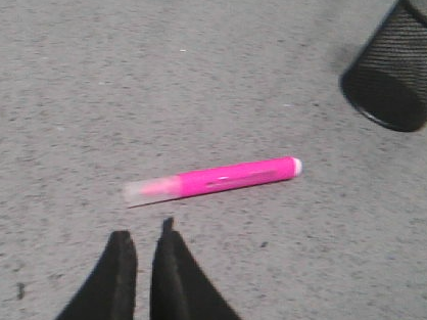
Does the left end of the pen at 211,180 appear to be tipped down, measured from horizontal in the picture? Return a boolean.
True

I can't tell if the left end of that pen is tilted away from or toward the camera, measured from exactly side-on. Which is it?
Toward

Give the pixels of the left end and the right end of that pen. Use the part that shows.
124,196 and 301,164

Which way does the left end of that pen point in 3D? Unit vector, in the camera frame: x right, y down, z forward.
(-0.87, 0.15, -0.47)

